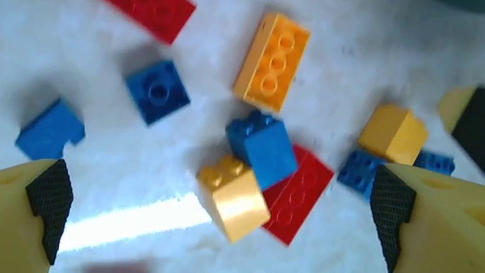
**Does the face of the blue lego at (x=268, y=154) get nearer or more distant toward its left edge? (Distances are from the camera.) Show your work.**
Normal (right, down, forward): [0.43, 0.24, -0.87]
Result: Nearer

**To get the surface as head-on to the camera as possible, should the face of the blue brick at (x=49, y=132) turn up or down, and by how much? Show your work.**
Normal (right, down, forward): [0.42, 0.24, -0.88]
Result: Turn it up by 13°

